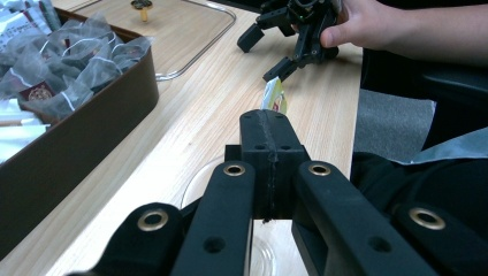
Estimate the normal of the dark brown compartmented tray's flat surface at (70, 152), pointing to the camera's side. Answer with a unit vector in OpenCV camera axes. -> [0.92, 0.35, -0.17]
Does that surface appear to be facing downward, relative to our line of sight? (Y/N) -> Y
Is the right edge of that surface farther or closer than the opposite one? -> farther
